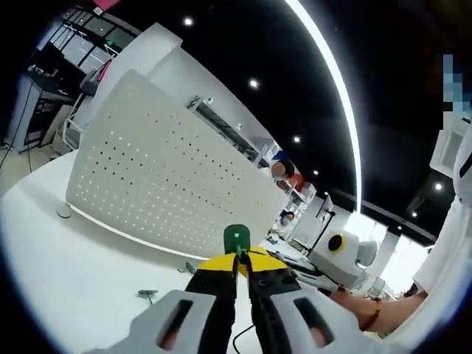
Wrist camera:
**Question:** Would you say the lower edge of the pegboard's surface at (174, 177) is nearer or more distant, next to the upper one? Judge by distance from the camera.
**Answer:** more distant

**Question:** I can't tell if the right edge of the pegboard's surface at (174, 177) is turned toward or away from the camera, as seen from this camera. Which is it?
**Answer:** away

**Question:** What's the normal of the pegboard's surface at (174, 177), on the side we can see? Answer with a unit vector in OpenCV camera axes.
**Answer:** (0.51, 0.29, -0.81)

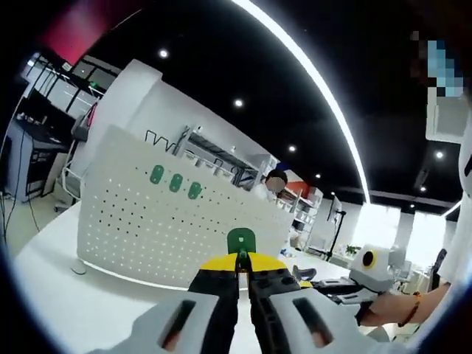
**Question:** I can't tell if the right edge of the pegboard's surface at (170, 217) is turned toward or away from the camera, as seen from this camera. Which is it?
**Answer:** away

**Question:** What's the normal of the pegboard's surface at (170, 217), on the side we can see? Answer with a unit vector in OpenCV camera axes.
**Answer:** (0.53, 0.08, -0.84)

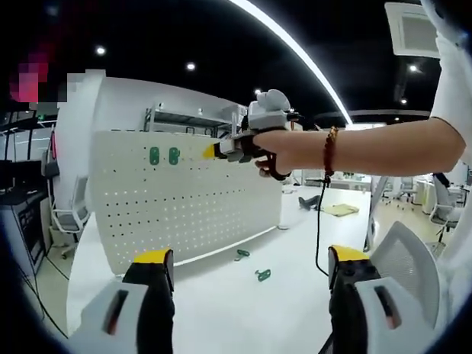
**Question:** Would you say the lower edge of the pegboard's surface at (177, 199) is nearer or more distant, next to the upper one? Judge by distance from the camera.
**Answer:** more distant

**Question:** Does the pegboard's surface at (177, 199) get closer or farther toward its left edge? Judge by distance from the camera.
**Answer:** closer

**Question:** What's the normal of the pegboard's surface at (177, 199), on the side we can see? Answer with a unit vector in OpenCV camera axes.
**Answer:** (0.66, 0.07, -0.75)

